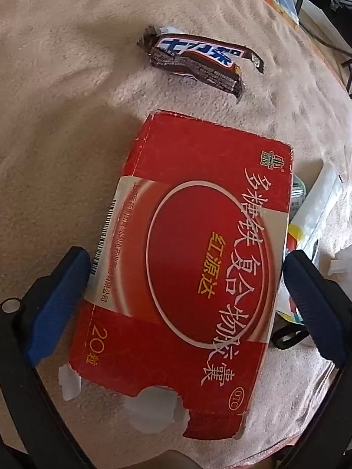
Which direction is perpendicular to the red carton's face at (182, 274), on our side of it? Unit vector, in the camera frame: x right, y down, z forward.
x=0.03, y=-0.19, z=-0.98
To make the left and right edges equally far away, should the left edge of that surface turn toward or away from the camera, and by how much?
Turn it away from the camera by 3 degrees.
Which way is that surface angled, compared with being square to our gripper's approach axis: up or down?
Up.
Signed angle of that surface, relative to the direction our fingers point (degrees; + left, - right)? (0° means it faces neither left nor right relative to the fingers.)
-3
